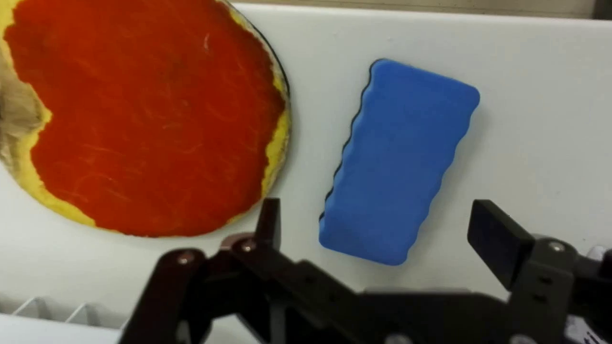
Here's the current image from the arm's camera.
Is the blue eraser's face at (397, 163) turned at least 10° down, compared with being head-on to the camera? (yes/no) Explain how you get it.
Normal (right, down, forward): x=-0.08, y=0.39, z=-0.91
Result: yes
